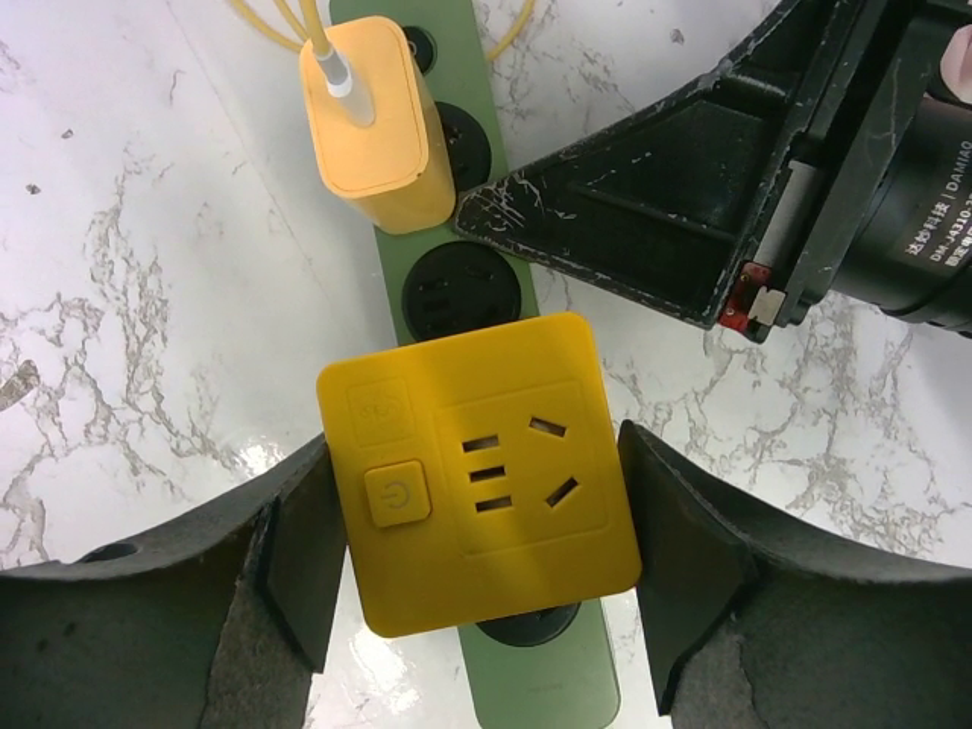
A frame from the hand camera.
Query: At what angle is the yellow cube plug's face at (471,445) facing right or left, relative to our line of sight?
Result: left by 4 degrees
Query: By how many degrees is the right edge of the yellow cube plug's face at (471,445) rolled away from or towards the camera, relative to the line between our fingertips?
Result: towards by 1 degree
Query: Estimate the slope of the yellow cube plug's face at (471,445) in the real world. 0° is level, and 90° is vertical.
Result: 10 degrees
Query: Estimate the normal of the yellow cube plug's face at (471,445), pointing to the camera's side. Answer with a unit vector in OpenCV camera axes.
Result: [-0.04, 0.04, -1.00]
